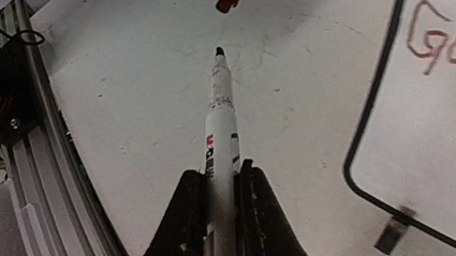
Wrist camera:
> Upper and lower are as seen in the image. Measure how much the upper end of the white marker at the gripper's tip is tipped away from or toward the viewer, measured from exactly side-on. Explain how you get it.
Ends: upper (x=222, y=48); lower (x=223, y=255)
Axis, lower to upper (right, down, forward): x=-0.01, y=-0.66, z=0.75
Result: 49° away
